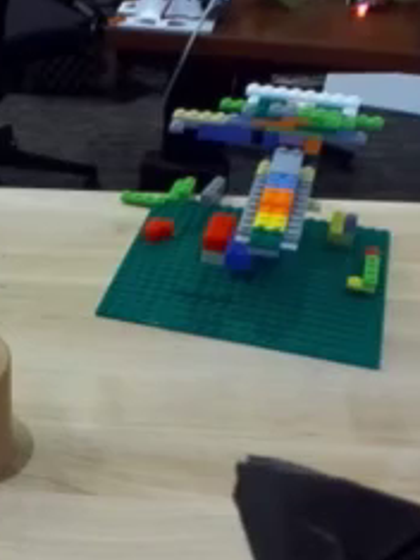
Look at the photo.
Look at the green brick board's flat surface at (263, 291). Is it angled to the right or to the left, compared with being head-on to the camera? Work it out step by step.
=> Normal (right, down, forward): (0.11, -0.84, -0.53)
Result: to the right
